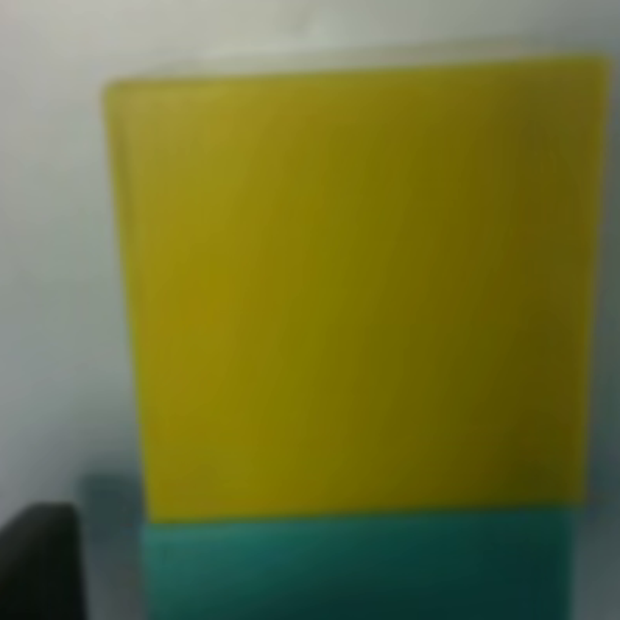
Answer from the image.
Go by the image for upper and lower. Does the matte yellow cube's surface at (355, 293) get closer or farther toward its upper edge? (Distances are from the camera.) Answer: closer
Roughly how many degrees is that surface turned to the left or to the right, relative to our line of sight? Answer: 4 degrees to the right
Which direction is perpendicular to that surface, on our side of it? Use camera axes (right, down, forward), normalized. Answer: (0.02, 0.32, -0.95)
